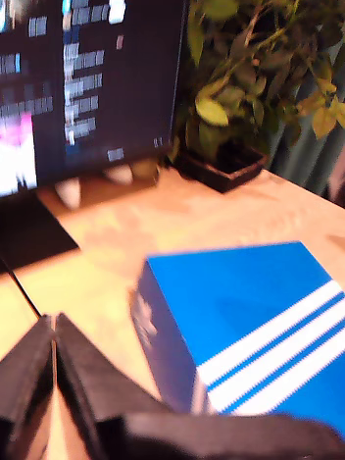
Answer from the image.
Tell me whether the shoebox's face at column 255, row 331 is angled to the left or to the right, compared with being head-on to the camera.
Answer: Right
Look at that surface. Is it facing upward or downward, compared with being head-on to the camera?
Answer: Up
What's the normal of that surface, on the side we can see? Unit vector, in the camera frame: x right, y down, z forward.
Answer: (0.19, -0.77, -0.61)
